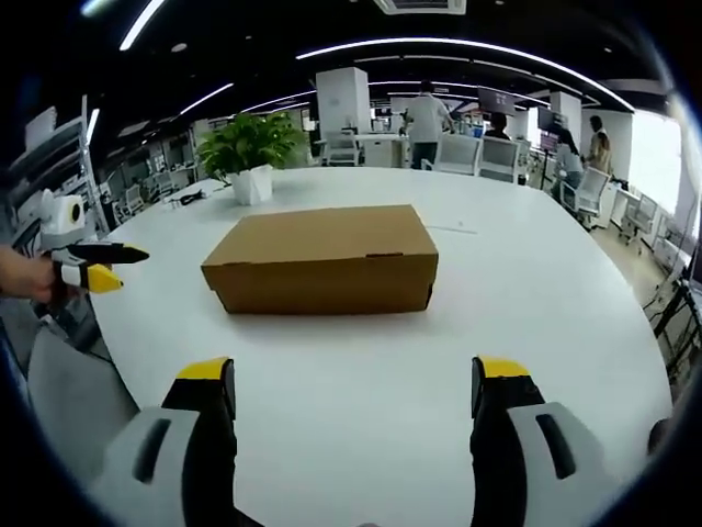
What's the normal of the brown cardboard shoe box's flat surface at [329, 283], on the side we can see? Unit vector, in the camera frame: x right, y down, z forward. x=-0.03, y=0.60, z=-0.80
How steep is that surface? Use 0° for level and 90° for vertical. 88 degrees
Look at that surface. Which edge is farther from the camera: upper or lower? lower
